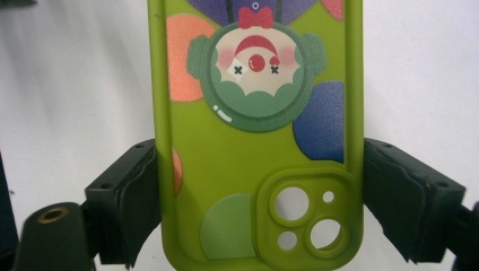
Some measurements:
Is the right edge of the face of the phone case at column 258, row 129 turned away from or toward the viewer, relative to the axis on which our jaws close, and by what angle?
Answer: 2 deg away from the viewer.
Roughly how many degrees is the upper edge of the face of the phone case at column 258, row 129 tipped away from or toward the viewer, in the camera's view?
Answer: 4 deg toward the viewer.
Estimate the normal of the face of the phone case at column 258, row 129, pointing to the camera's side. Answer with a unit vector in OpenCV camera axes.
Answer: (0.04, 0.10, -0.99)
